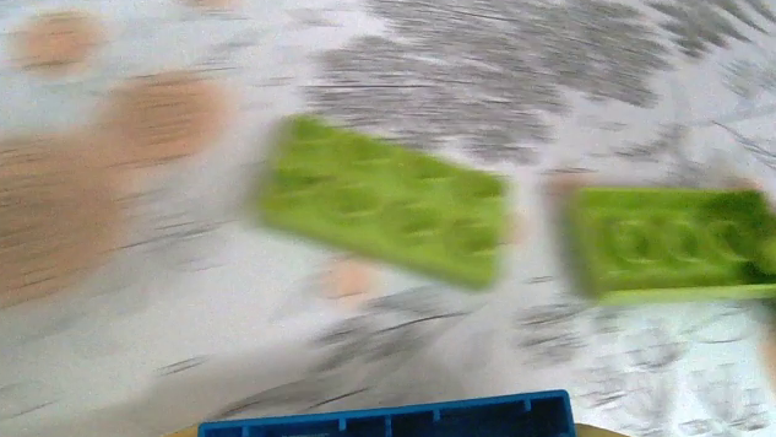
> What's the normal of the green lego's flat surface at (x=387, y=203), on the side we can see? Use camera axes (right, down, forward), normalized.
(0.16, -0.41, -0.90)
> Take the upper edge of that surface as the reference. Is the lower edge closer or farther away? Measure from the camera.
closer
